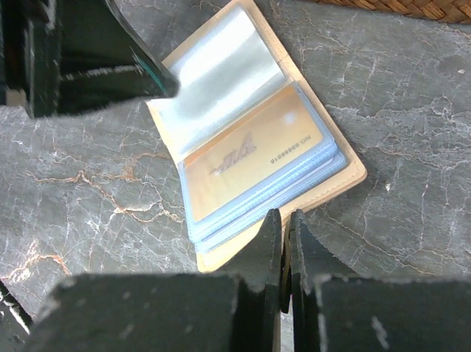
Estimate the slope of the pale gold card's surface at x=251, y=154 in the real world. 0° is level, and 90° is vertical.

22 deg.

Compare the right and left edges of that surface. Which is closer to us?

Right.

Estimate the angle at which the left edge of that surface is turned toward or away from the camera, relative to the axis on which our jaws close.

Away by 27 deg.

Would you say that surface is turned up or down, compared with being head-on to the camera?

Up.

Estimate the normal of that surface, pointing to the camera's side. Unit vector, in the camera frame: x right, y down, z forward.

x=-0.59, y=-0.44, z=-0.68

